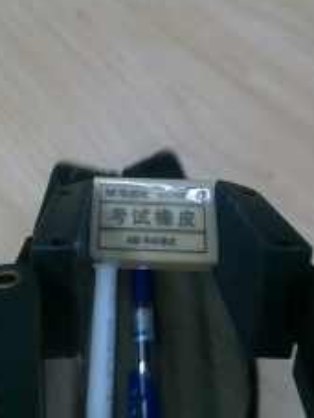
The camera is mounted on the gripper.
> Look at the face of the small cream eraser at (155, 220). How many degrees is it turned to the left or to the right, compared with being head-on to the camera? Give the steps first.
Normal (right, down, forward): x=0.12, y=-0.36, z=-0.93
Result: 7 degrees to the right.
